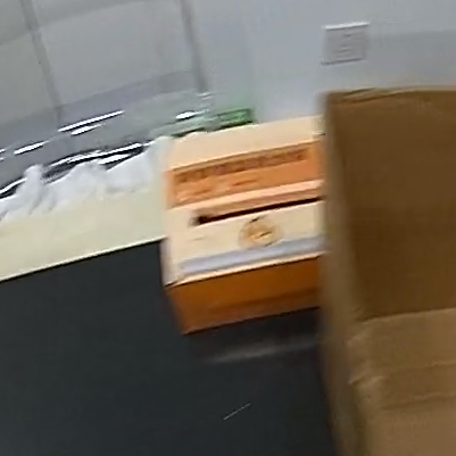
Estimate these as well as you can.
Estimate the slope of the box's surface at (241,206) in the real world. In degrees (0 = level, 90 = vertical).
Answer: 1 degree.
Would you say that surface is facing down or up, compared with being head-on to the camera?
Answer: Up.
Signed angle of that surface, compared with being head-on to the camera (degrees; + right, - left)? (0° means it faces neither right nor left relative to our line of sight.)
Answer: -9
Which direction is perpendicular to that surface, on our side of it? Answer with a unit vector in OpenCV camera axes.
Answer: [-0.15, -0.61, -0.78]
